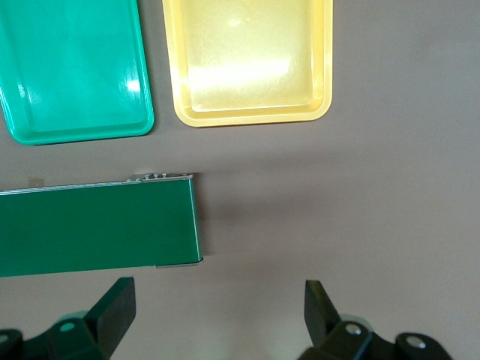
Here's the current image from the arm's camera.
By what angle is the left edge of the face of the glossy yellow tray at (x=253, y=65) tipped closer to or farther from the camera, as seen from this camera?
2° closer
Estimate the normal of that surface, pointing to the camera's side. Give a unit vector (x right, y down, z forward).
[0.00, 0.23, -0.97]
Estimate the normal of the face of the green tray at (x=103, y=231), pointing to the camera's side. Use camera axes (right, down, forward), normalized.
[0.02, 0.22, -0.98]
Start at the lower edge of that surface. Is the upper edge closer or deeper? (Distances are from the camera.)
closer
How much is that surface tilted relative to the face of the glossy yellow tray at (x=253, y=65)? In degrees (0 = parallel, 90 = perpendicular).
2°
